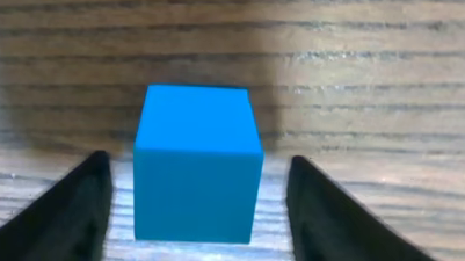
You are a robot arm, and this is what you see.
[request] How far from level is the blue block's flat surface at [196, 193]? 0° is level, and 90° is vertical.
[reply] 2°
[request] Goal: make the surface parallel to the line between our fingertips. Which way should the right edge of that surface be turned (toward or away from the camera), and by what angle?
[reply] turn it 3° toward the camera
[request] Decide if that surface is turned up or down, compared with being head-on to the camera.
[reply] down
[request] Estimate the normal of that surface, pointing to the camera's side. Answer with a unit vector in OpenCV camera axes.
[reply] (0.12, 0.51, -0.85)
